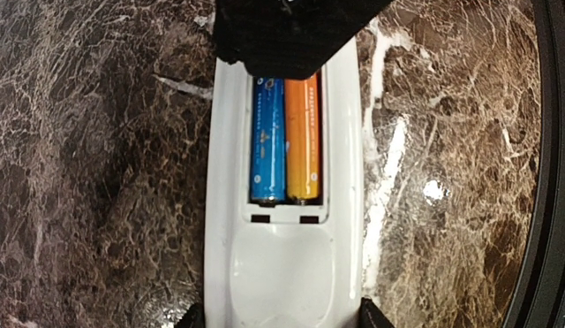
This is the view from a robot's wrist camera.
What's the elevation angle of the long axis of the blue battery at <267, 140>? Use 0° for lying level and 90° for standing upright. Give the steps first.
Ends: lower <268, 202>; upper <267, 78>
Axis, upper to lower (right, down, forward): x=0.01, y=0.99, z=-0.17
Up: x=0.06, y=-0.16, z=-0.98
Result: 0°
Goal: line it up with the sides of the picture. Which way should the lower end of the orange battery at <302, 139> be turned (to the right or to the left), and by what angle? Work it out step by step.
Ends: lower <304, 202>; upper <299, 76>
Result: Turn it 2° left
